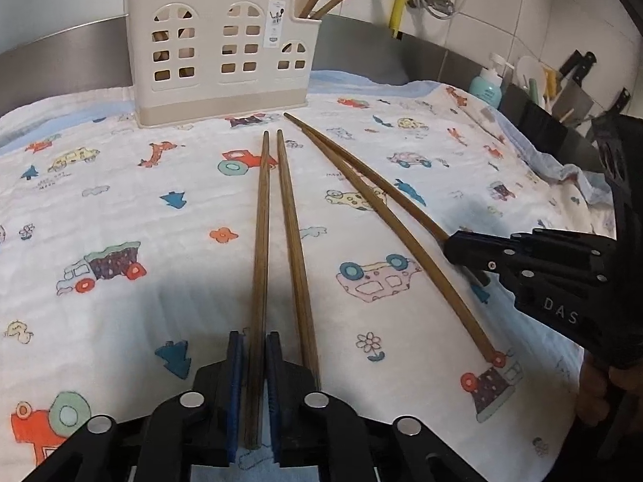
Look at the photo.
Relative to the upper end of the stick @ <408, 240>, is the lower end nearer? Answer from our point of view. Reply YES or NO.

YES

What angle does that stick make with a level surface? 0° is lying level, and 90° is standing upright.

0 degrees

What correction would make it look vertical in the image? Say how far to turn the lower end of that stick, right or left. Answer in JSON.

{"turn": "left", "degrees": 39}

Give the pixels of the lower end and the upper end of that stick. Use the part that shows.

<493, 363> and <304, 130>

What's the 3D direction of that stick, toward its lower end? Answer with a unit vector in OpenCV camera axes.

[0.49, 0.70, -0.52]

